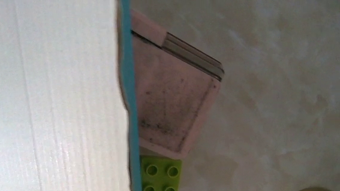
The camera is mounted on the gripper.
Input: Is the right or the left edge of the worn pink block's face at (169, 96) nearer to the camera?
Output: left
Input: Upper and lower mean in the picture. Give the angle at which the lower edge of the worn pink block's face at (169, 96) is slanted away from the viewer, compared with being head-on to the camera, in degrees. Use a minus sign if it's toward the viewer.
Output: 1
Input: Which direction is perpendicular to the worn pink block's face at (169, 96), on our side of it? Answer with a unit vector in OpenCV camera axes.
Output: (0.29, 0.01, -0.96)
